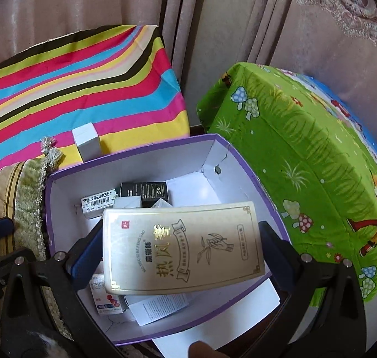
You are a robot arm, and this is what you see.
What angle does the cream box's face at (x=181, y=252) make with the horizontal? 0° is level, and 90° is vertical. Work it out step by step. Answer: Normal (right, down, forward): x=0.15, y=-0.44, z=-0.89
Up: x=0.18, y=-0.54, z=-0.82
Result: 7 deg
